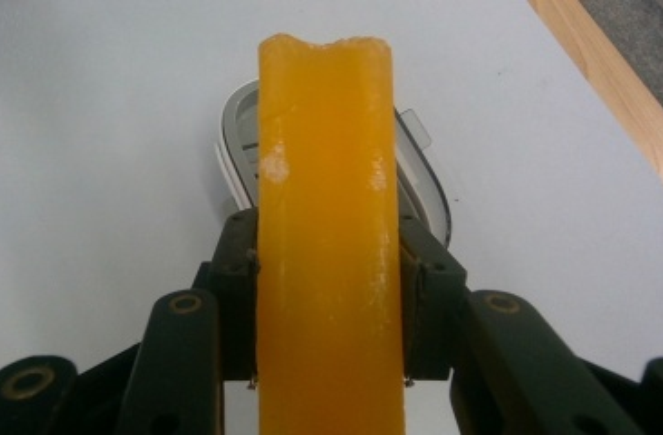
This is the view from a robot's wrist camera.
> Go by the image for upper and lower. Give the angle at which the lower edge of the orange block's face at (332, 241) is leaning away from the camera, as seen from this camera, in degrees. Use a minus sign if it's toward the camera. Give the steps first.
Normal (right, down, forward): [0.07, -0.10, -0.99]
Result: -2
